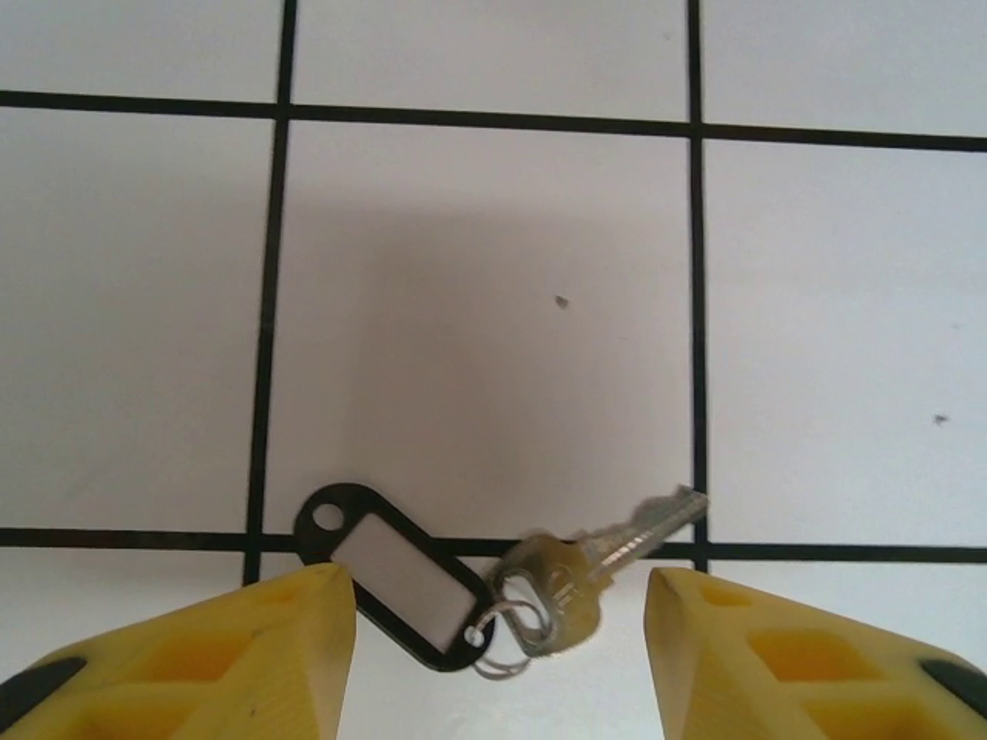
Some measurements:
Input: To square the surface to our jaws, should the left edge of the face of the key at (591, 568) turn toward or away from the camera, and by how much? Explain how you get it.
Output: Normal (right, down, forward): x=0.07, y=-0.13, z=-0.99
Line between the fingertips: x=1.00, y=0.00, z=0.00
Result: turn it away from the camera by 4°
